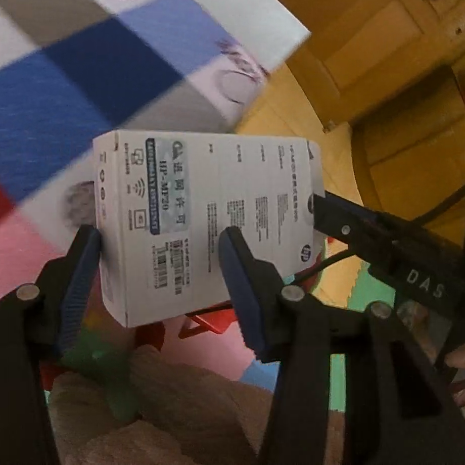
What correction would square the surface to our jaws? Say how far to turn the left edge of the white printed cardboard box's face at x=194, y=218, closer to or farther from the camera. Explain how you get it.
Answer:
Normal (right, down, forward): (0.65, 0.04, -0.76)
Line between the fingertips: (0.97, -0.03, 0.25)
Result: turn it farther from the camera by 26°
